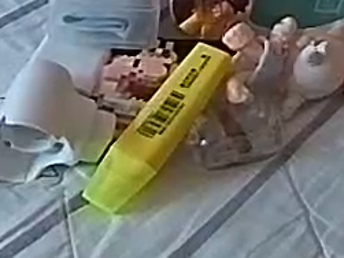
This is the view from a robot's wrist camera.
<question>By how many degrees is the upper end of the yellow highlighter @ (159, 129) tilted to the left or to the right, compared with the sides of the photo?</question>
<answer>37 degrees right</answer>
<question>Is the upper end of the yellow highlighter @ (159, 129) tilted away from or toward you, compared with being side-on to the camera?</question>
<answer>away</answer>
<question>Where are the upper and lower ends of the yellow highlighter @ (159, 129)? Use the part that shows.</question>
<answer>(218, 46) and (96, 208)</answer>
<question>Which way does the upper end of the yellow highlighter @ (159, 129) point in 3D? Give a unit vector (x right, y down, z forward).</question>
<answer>x=0.53, y=-0.81, z=0.24</answer>
